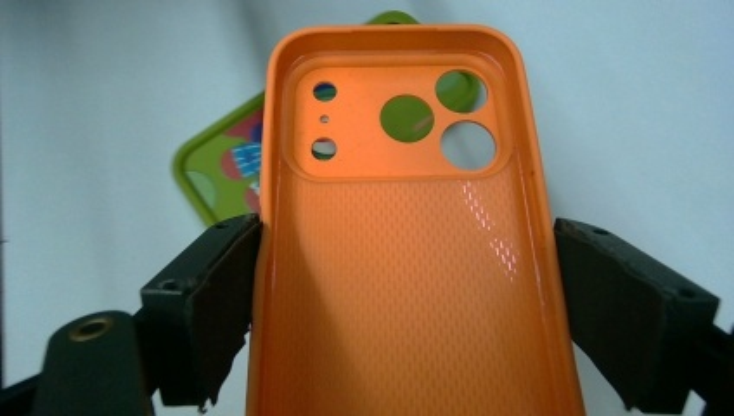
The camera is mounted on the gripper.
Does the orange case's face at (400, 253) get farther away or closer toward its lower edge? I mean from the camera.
Closer.
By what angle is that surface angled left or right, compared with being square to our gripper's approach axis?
0 degrees.
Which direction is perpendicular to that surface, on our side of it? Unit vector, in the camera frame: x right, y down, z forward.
x=0.01, y=-0.33, z=-0.94
